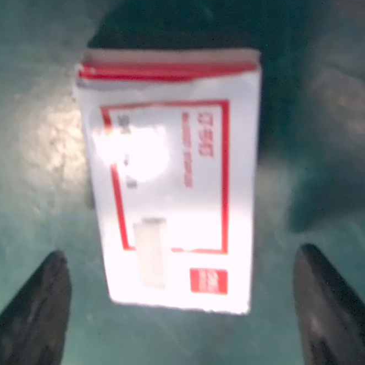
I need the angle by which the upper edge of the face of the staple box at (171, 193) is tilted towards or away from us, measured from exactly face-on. 43 degrees towards
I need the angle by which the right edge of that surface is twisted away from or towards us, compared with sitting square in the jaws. 6 degrees towards
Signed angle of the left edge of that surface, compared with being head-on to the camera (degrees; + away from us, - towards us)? 7
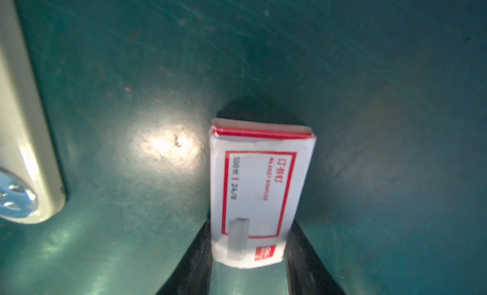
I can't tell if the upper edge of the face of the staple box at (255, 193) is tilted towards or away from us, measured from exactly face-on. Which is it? Towards
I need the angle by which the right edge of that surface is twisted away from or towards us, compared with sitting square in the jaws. 3 degrees away
